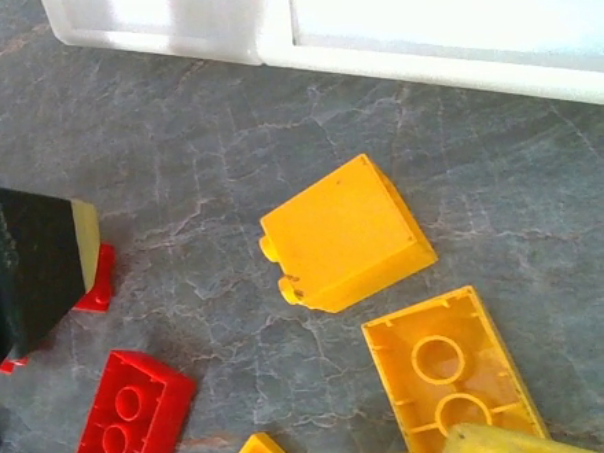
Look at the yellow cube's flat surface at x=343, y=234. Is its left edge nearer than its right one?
no

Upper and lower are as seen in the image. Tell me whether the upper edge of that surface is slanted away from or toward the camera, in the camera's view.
away

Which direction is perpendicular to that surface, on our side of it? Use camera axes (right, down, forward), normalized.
(-0.38, -0.22, -0.90)

